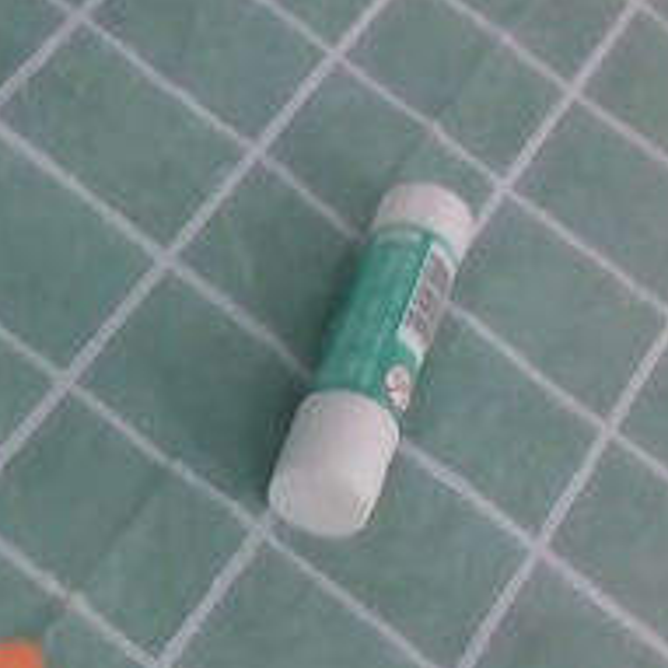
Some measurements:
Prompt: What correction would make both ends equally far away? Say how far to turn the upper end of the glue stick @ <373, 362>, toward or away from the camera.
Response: Turn it 42 deg toward the camera.

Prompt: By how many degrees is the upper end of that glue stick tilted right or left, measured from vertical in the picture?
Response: 21 deg right.

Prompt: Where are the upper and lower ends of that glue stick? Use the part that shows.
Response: <440, 186> and <307, 532>

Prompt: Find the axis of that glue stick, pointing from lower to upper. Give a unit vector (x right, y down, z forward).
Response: [0.26, -0.69, 0.67]

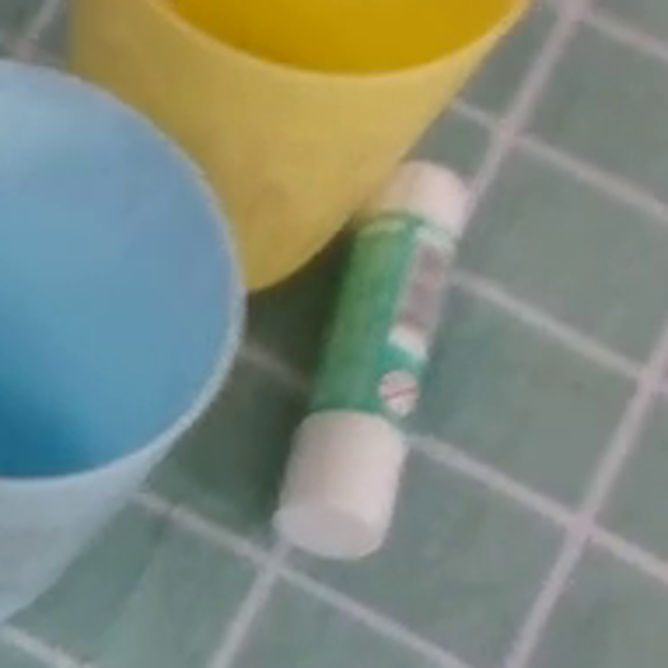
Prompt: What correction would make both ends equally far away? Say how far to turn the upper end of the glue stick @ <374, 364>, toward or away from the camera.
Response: Turn it 37 deg toward the camera.

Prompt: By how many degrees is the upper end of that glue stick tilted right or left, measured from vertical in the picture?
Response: 14 deg right.

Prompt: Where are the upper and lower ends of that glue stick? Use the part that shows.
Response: <424, 163> and <327, 558>

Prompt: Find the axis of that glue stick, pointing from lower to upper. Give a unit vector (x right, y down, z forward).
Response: [0.18, -0.78, 0.60]

